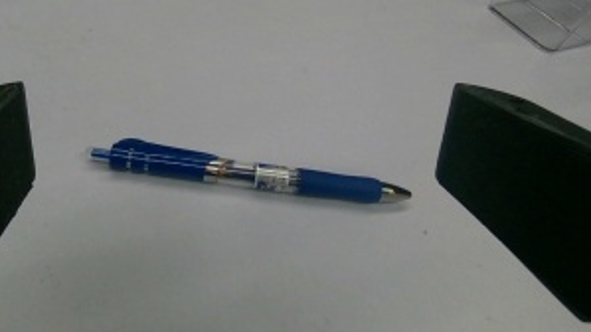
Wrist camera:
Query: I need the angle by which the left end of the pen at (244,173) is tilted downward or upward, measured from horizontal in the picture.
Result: up by 9°
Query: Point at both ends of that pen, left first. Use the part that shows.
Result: (90,148) and (409,200)
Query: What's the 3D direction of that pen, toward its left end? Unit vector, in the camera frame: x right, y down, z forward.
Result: x=-0.97, y=-0.14, z=-0.21
